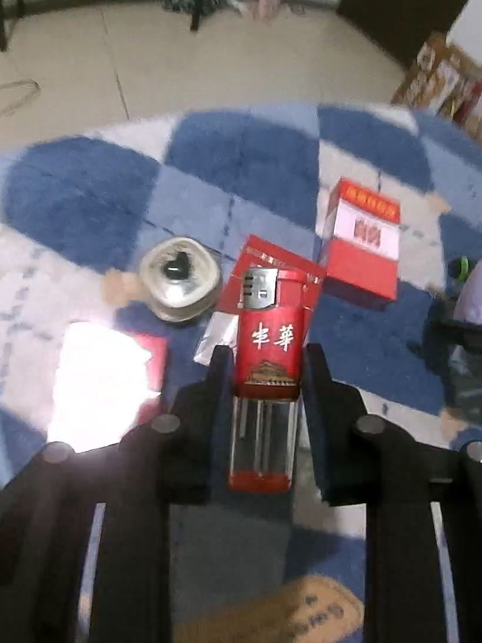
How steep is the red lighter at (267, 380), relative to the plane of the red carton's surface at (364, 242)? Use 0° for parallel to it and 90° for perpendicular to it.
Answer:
5 degrees
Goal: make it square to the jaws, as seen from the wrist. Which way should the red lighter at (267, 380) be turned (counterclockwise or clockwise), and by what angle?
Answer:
Turn it 6 degrees counterclockwise
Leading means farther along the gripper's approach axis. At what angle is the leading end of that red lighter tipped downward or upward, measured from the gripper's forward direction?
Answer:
53 degrees upward
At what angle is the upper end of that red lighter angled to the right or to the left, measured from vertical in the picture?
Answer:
5 degrees to the right
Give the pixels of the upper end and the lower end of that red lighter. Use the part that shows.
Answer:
(276, 268) and (256, 492)
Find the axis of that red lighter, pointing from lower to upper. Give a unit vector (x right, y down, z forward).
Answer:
[0.11, -0.97, 0.22]
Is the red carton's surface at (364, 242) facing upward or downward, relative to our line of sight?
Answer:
Upward
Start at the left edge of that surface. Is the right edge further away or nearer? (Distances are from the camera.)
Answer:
Further away
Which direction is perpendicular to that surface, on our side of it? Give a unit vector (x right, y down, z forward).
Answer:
[0.21, -0.27, -0.94]
